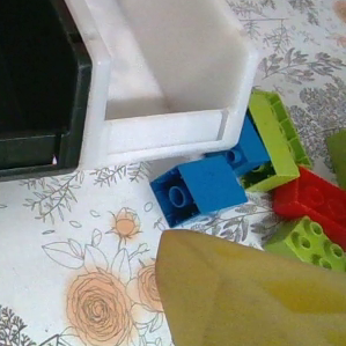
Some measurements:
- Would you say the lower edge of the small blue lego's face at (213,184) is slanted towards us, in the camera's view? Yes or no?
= yes
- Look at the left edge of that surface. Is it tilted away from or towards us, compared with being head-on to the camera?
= towards us
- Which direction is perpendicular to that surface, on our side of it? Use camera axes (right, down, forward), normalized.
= x=0.56, y=-0.39, z=-0.73
